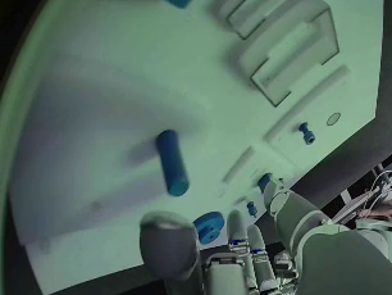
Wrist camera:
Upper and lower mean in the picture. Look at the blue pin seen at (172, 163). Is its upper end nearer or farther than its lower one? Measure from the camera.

Farther.

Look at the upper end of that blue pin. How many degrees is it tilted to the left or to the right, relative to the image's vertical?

13 deg to the left.

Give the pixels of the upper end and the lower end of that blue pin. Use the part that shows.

(165, 130) and (180, 195)

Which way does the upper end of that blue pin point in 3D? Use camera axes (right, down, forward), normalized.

x=-0.26, y=-0.62, z=0.74

